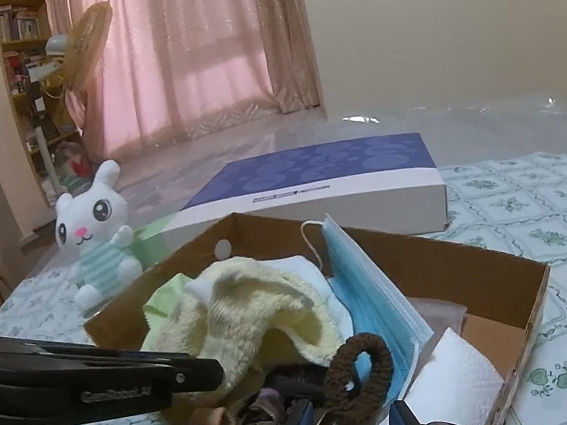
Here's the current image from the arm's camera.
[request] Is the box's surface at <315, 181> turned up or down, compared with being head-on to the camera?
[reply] Up
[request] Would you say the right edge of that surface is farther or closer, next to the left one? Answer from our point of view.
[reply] Closer
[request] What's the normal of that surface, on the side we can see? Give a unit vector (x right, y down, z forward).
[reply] [-0.27, -0.89, -0.38]
